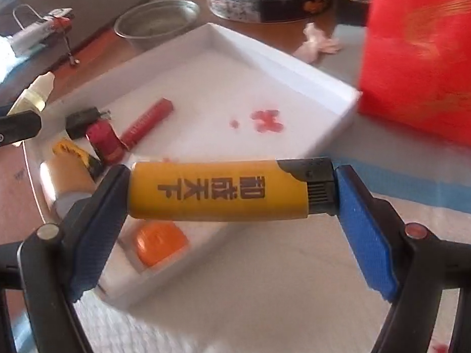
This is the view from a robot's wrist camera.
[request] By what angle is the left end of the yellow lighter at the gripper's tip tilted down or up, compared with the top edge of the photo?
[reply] down by 2 degrees
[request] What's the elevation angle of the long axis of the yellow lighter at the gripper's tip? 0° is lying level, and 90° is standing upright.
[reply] 3 degrees
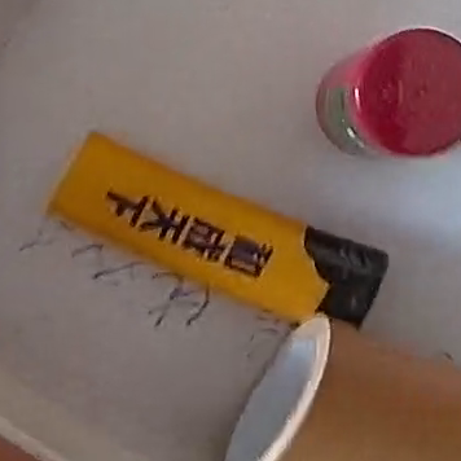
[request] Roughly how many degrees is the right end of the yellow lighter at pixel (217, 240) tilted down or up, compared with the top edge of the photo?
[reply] down by 23 degrees
